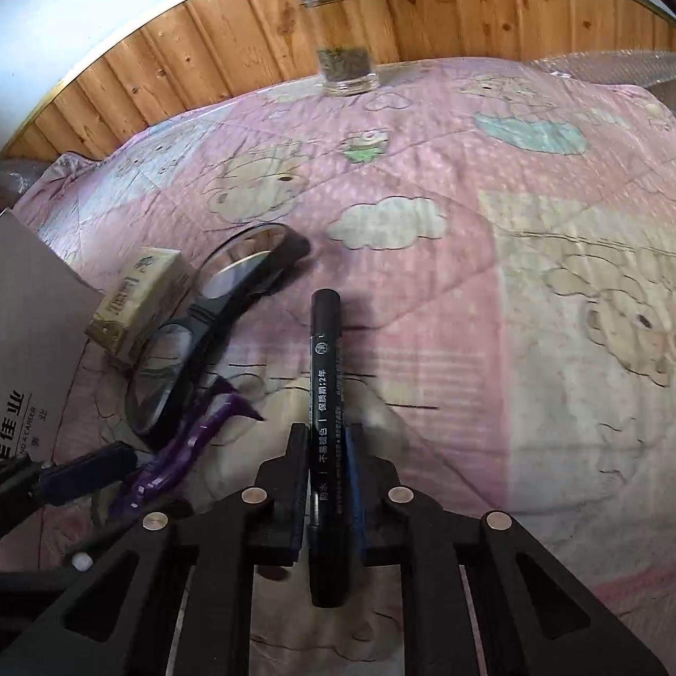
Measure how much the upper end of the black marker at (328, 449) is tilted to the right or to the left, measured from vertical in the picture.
left by 2°
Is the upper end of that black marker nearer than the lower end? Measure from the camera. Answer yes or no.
no
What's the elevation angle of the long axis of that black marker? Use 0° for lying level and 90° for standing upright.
1°
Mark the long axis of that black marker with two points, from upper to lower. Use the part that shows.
(323, 288) and (332, 608)
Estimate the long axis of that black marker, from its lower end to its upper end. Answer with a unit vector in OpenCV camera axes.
x=-0.04, y=-0.88, z=0.47
